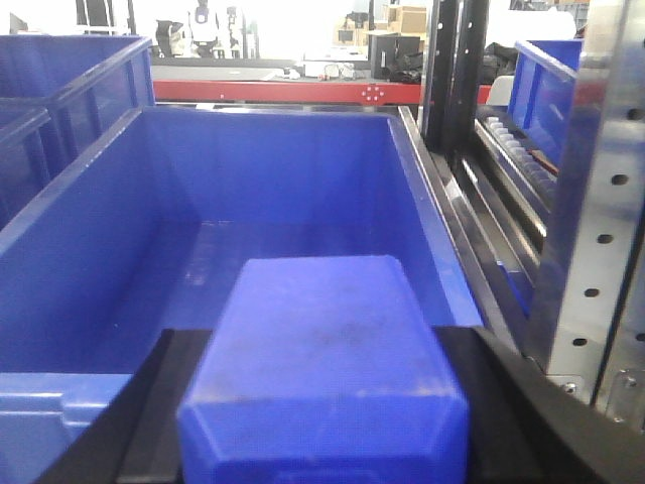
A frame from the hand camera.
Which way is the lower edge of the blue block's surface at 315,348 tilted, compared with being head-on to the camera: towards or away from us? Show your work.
Normal (right, down, forward): x=-0.03, y=-0.93, z=-0.36
Result: towards us
